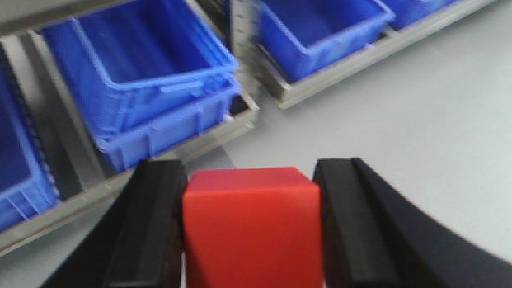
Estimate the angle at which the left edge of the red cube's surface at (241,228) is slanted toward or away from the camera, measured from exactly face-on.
Away by 2°.
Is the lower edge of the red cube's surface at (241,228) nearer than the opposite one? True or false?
False.
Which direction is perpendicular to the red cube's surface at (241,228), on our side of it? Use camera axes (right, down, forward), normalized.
(0.00, 0.29, -0.96)
